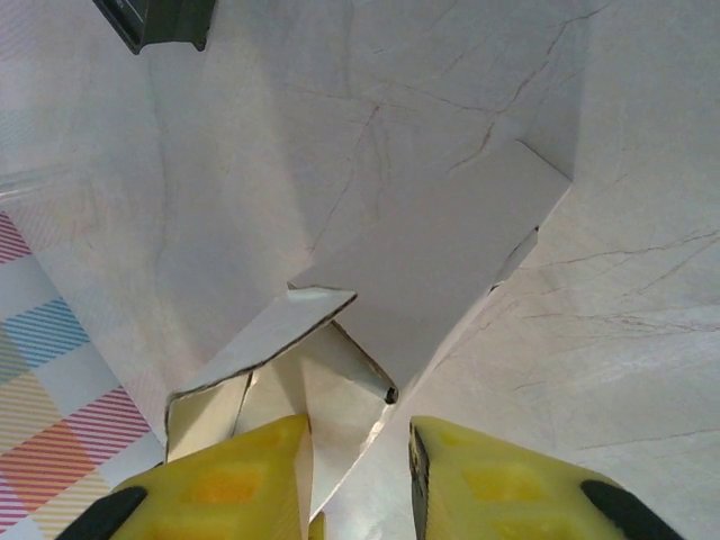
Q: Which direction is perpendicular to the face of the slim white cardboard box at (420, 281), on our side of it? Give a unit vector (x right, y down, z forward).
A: [0.17, -0.70, -0.69]
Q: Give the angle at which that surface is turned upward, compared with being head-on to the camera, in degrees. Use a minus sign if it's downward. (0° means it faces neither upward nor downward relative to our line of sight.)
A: 45
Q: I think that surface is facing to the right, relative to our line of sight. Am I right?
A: Yep.
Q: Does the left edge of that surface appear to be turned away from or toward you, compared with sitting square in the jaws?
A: Toward me.
